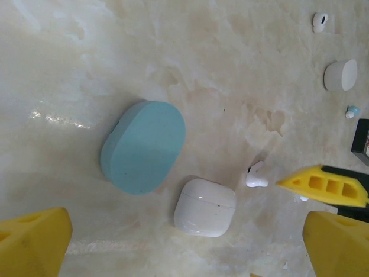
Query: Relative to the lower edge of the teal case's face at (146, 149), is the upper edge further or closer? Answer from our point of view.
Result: closer
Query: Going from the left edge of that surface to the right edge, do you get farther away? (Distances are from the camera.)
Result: yes
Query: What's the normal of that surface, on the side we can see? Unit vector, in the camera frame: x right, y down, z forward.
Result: [0.62, 0.14, -0.77]
